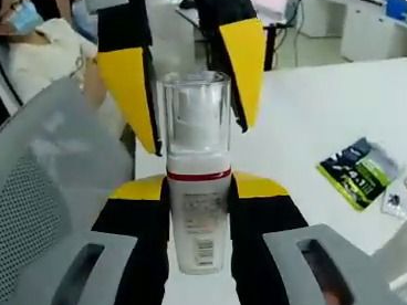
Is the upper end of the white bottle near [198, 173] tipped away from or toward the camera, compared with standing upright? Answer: Away
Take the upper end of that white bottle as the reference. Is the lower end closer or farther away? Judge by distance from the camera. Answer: Farther away
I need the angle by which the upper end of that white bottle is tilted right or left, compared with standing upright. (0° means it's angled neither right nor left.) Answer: Right by 1°
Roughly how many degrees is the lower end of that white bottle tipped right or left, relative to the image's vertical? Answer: 0°
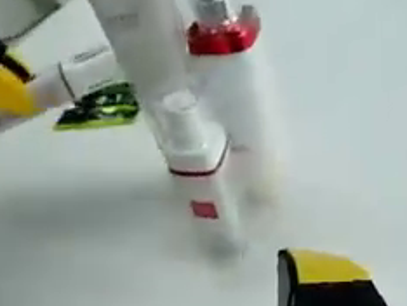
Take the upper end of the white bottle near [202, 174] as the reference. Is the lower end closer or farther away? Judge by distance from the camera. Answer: Farther away
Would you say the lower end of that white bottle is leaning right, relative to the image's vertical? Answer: Yes
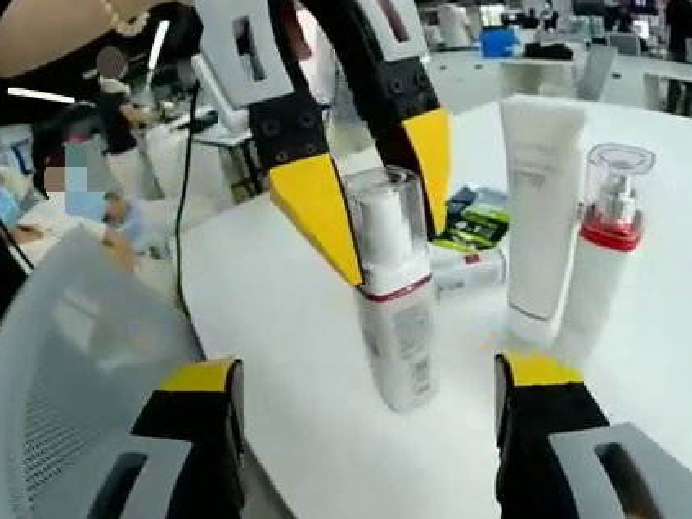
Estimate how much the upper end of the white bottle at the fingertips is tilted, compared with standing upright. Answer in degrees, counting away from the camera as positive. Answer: 6
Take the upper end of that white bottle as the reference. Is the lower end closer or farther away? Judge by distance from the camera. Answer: Farther away
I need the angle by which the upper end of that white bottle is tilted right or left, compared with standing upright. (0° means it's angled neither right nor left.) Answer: Right by 6°
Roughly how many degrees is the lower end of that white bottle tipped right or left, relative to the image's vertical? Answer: Right by 4°
